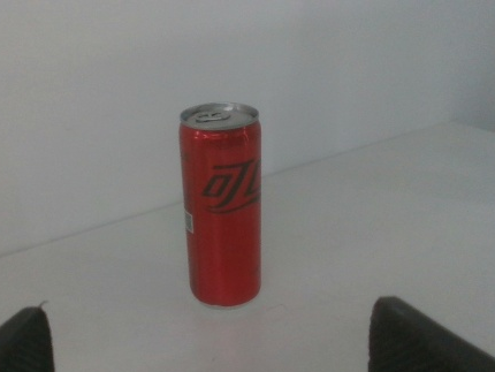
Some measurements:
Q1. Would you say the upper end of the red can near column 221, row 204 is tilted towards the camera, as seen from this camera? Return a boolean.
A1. true

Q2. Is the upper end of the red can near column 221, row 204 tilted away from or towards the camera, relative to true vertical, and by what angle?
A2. towards by 3 deg

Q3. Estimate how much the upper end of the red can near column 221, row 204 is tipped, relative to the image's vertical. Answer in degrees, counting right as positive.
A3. -3

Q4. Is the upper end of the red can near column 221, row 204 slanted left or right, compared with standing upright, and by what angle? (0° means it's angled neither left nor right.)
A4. 0 deg

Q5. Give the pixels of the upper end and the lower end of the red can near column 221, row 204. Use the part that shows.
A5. column 215, row 103 and column 226, row 306

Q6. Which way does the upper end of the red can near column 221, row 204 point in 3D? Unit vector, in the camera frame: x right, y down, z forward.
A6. x=-0.02, y=-0.88, z=-0.47

